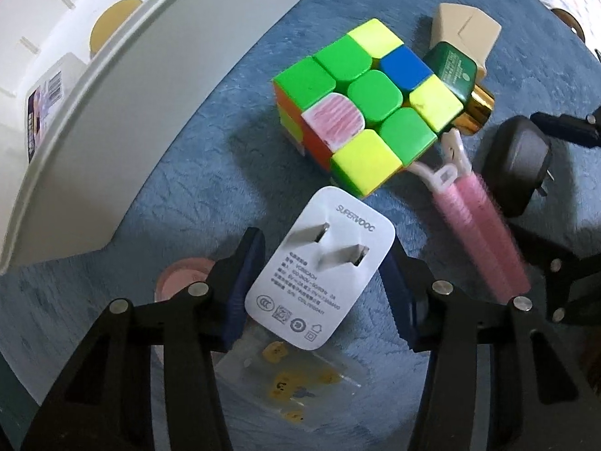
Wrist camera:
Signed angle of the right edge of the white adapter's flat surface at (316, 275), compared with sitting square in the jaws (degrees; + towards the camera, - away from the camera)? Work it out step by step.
Normal (right, down, forward): x=-0.06, y=-0.03, z=-1.00
Line between the fingertips: x=1.00, y=0.01, z=-0.05
Result: 1

